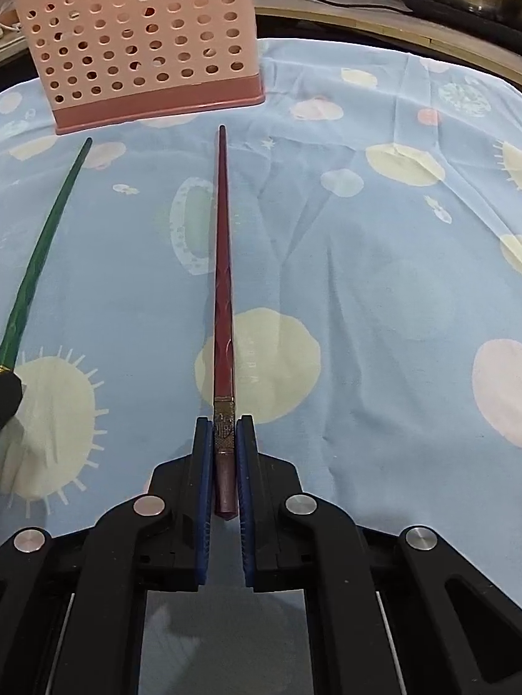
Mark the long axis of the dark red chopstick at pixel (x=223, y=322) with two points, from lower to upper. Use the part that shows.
(x=225, y=518) and (x=221, y=125)

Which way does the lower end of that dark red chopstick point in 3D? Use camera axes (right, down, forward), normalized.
[0.06, 0.83, -0.55]

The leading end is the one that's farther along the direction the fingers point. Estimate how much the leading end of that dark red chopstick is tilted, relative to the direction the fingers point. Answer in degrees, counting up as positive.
40

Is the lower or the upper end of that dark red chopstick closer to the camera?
The lower end

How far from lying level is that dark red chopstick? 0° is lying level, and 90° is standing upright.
3°

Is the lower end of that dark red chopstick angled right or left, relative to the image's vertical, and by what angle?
0°

